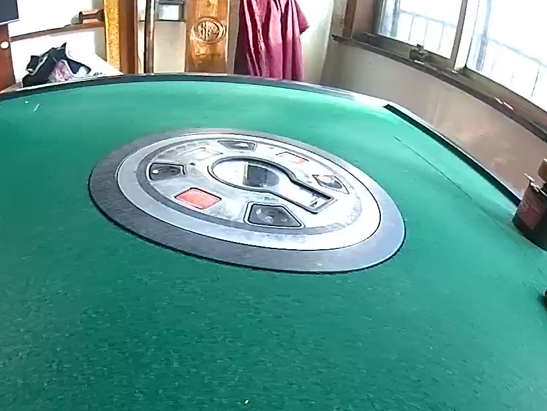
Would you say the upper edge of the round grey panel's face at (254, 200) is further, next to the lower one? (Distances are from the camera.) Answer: yes
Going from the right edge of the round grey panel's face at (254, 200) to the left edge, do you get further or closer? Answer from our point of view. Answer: closer
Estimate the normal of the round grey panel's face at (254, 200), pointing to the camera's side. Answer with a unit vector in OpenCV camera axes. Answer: x=0.18, y=-0.87, z=-0.46
